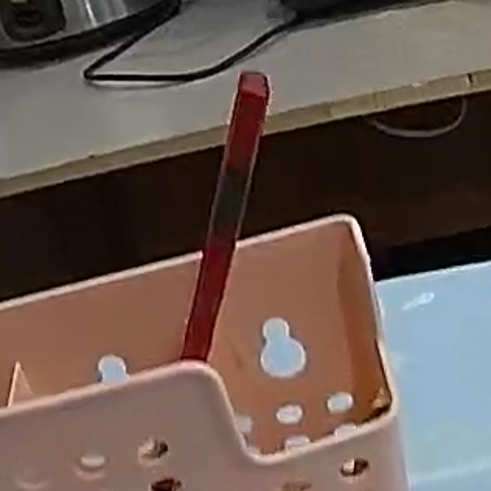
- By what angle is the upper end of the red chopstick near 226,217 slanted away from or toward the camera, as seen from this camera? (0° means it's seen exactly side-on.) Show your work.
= Ends: upper 258,71; lower 192,362
Axis, lower to upper (right, down, forward): x=0.22, y=-0.87, z=-0.45
Result: 26° toward
